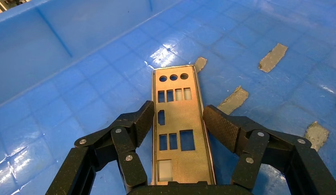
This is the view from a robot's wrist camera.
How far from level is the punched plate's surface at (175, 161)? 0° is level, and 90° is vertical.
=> 2 degrees.
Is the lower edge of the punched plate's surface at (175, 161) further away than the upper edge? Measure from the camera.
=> No.
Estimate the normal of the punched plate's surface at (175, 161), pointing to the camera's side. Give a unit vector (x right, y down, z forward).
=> [-0.14, -0.53, -0.84]
